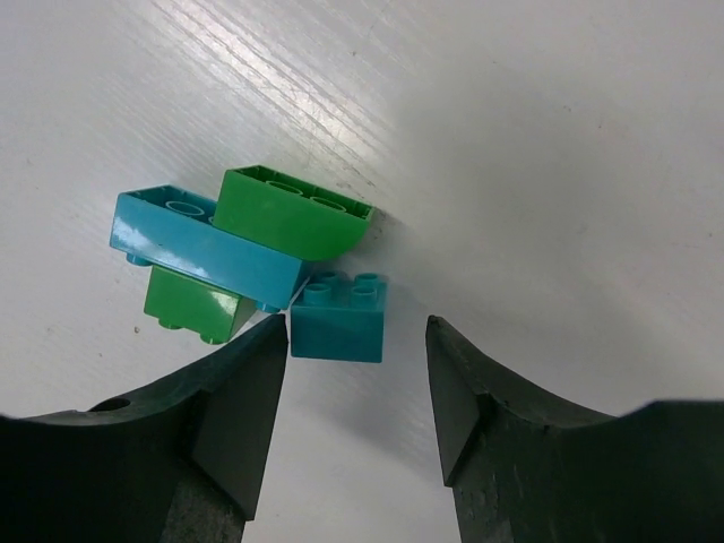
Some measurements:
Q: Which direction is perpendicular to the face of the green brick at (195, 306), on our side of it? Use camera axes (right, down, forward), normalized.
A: x=-0.10, y=0.31, z=-0.94
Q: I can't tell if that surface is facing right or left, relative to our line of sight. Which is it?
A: left
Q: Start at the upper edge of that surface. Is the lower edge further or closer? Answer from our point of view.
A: further
